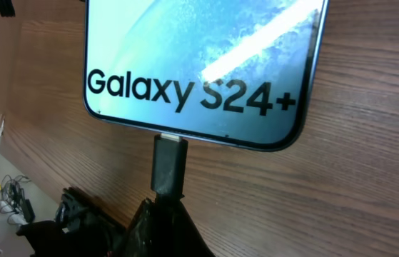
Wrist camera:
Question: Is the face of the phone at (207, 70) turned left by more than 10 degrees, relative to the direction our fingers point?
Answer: Yes

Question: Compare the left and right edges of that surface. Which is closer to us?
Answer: Right

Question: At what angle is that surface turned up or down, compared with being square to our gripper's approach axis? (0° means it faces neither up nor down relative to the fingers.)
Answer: 17 degrees up

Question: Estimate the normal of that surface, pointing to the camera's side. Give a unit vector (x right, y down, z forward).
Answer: x=-0.25, y=0.13, z=-0.96

